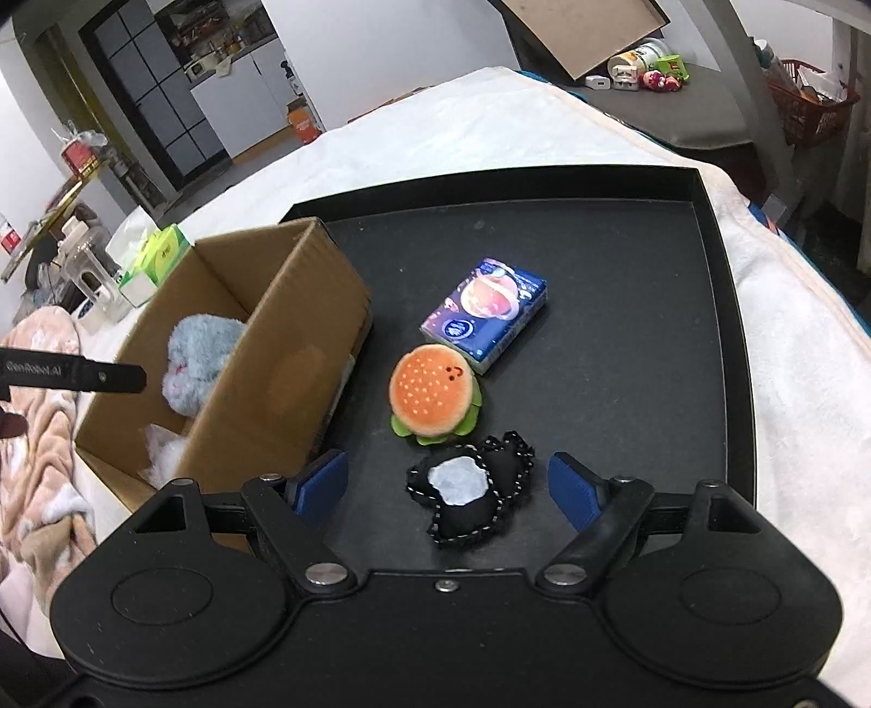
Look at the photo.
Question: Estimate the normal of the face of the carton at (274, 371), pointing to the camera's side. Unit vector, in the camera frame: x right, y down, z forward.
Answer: [0.87, 0.01, -0.49]

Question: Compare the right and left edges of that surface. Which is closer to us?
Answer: Left

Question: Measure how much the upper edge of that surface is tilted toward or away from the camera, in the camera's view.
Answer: Toward by 2 deg

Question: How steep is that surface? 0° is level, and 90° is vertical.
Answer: 85 deg

